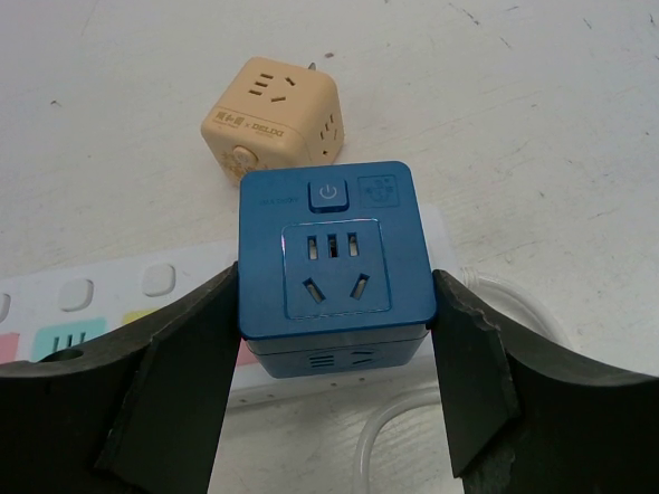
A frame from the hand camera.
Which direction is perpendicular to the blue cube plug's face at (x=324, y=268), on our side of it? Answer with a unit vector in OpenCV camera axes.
[-0.01, -0.43, -0.90]
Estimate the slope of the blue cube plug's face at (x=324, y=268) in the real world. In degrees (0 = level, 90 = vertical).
7 degrees
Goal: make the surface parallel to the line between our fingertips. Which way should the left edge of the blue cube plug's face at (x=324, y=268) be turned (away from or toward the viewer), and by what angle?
Turn it away from the viewer by 3 degrees
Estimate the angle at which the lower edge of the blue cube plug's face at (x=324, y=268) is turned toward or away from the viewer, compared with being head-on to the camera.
Toward by 22 degrees
